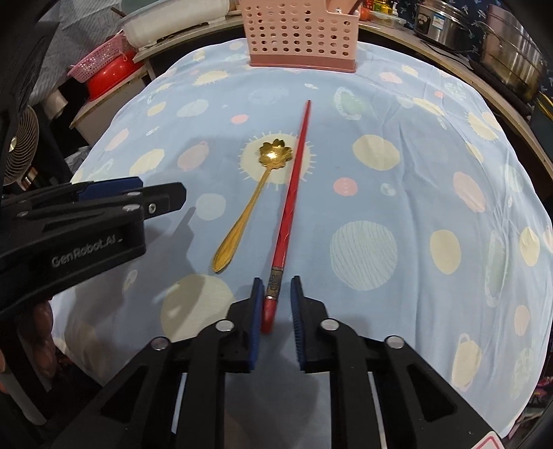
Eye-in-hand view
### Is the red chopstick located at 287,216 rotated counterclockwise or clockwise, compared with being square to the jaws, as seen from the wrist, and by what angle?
CW by 14°

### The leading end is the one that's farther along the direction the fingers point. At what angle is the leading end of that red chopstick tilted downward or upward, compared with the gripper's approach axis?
up by 48°

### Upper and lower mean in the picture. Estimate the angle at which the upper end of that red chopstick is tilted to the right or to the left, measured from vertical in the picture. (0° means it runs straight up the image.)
right by 11°

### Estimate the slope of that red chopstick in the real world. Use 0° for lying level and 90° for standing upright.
1°

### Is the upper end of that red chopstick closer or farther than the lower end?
farther

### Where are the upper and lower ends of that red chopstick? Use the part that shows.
309,100 and 264,333

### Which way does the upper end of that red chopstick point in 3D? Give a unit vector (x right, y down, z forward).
(0.19, -0.86, 0.48)

